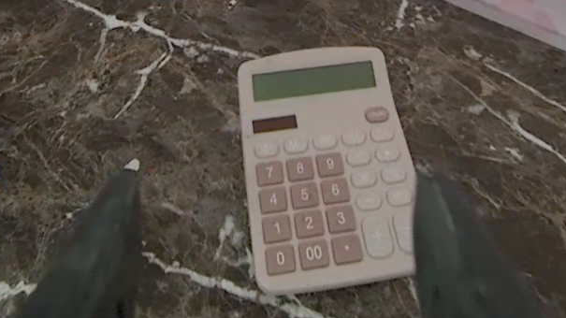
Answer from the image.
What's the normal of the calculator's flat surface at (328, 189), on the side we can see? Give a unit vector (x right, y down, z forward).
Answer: [0.02, -0.47, -0.88]
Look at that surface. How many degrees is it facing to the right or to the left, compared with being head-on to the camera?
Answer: 5 degrees right
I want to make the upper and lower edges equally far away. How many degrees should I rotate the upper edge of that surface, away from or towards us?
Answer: turn it 27 degrees towards us
